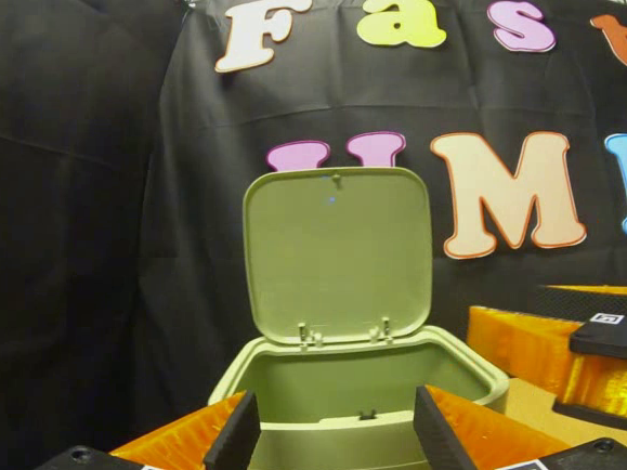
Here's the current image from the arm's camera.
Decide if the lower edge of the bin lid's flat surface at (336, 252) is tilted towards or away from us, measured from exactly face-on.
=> away from us
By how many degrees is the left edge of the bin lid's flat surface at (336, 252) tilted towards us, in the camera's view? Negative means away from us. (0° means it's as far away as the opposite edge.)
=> 6
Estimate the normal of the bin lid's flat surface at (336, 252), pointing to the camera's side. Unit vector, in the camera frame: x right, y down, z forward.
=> [0.03, 0.17, -0.98]
